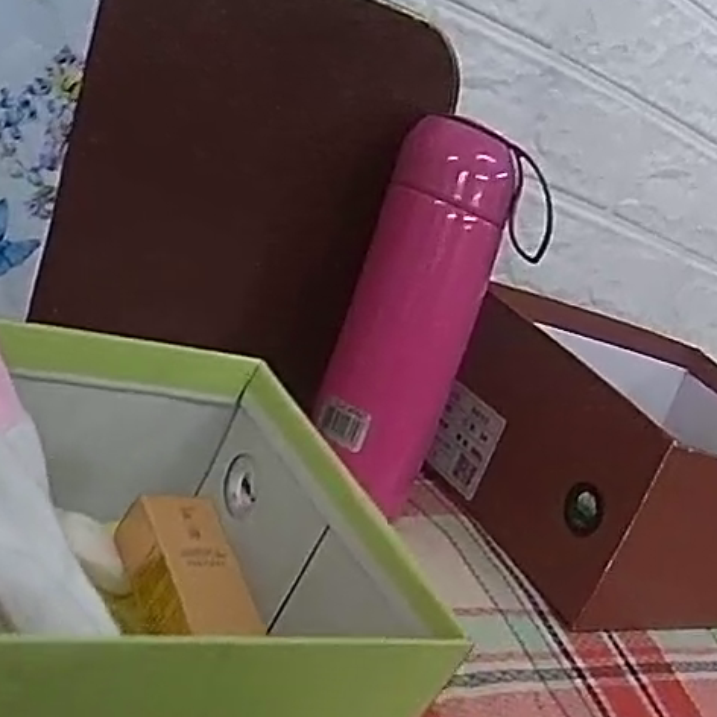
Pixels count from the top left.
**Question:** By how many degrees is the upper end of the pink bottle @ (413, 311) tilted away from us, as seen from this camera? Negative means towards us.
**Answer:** -2

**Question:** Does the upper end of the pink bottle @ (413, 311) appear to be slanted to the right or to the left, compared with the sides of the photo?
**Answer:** Right

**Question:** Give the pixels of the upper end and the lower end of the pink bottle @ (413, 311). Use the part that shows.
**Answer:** (466, 121) and (349, 498)

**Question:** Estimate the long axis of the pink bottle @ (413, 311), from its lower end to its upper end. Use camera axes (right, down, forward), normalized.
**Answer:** x=0.34, y=-0.94, z=-0.08

